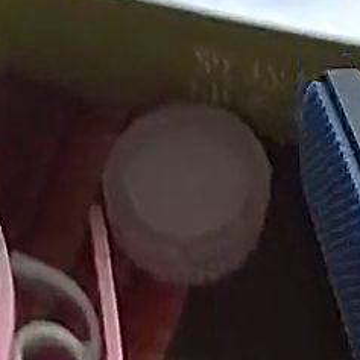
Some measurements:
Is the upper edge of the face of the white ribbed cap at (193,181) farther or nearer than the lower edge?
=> Farther.
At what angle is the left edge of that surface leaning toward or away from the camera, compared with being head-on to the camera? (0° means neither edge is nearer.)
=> 2 degrees away.
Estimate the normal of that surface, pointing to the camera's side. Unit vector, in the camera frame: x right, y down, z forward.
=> (-0.05, -0.37, -0.93)
